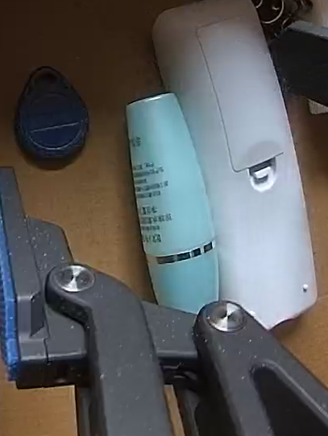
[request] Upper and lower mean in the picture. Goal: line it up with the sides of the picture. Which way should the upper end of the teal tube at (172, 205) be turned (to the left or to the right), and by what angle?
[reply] turn it 11° right
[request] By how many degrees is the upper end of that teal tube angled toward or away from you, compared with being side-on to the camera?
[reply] 6° toward
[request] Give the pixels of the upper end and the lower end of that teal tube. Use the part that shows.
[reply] (148, 96) and (189, 314)
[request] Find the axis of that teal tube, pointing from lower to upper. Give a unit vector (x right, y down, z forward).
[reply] [-0.21, -0.97, -0.12]
